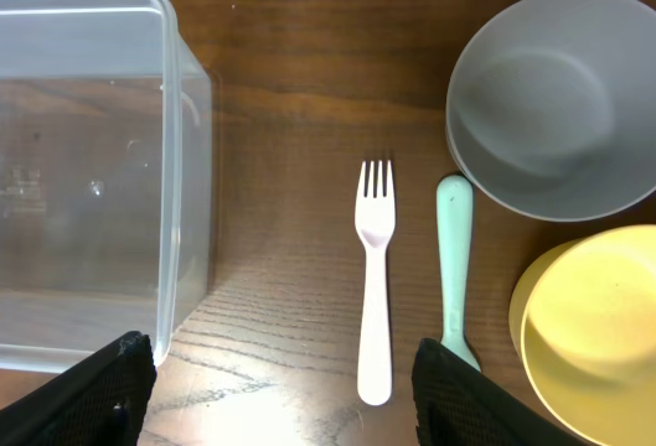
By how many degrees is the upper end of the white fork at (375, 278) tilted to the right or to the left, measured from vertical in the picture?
0 degrees.
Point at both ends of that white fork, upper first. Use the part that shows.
(375, 161) and (375, 405)
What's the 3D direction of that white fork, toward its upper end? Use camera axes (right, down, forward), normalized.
x=0.00, y=-1.00, z=-0.01
